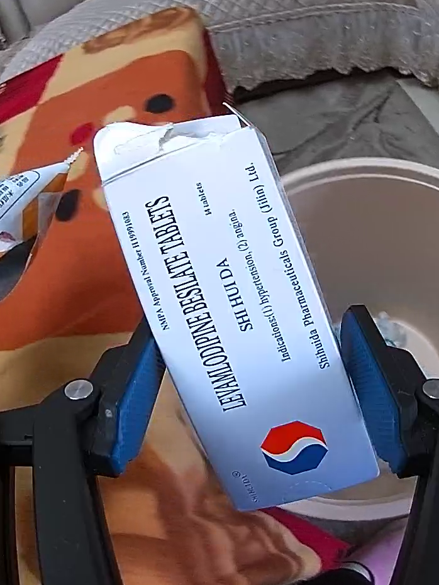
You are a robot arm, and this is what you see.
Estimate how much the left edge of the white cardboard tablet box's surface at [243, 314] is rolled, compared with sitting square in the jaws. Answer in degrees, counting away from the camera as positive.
4

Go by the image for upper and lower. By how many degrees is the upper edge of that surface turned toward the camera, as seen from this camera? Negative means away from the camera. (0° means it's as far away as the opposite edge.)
10

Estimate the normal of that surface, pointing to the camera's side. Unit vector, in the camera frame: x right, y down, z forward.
x=-0.15, y=0.12, z=-0.98

